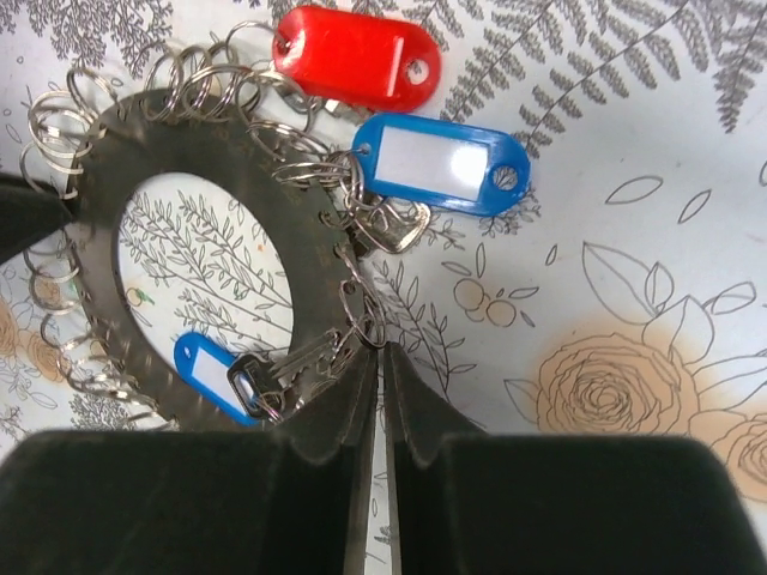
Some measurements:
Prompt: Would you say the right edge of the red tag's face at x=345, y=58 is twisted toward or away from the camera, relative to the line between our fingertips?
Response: toward

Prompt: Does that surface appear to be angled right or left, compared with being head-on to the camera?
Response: left

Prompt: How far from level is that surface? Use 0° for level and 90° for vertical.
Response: 3°

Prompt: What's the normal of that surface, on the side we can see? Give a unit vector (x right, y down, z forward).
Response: (-0.37, 0.24, -0.90)

